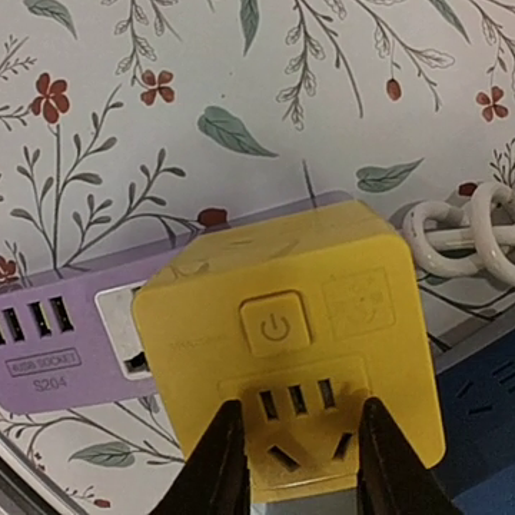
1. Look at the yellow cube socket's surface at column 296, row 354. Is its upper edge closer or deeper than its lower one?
closer
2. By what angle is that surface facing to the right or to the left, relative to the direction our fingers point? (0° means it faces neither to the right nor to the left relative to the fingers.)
0°
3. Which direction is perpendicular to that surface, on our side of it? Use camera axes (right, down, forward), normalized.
(-0.08, 0.21, -0.97)
